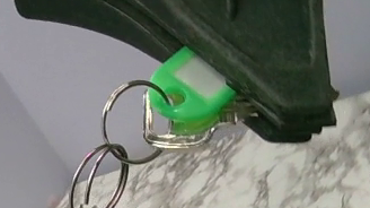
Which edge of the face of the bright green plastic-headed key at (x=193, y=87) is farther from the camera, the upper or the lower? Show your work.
Normal (right, down, forward): [0.05, -0.56, -0.83]
Result: Upper
